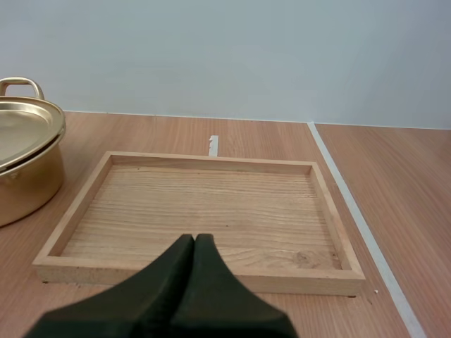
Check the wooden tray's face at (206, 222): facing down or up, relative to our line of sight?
Up

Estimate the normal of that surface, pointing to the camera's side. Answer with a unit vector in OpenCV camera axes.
(0.05, -0.79, -0.61)

